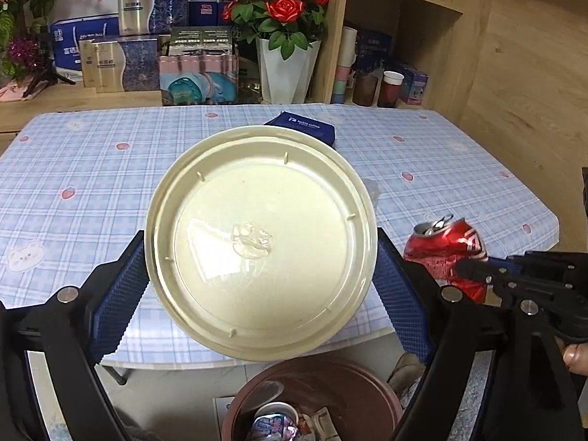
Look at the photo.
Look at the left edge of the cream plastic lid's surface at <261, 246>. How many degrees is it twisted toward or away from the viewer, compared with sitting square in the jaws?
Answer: away from the viewer by 1°
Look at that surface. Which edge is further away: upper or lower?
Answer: the upper edge
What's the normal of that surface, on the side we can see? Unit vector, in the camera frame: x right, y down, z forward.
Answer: x=0.11, y=-0.31, z=-0.94
